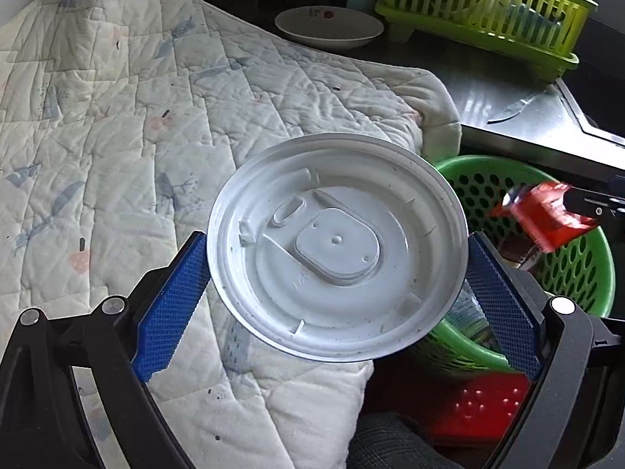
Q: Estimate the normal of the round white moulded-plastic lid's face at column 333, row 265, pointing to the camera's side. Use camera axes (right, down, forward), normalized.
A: x=-0.03, y=-0.38, z=-0.92
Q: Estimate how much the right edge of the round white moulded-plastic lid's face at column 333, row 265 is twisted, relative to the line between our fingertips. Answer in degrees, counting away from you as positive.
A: 1
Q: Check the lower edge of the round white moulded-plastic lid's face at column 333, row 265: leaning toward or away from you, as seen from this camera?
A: Toward.
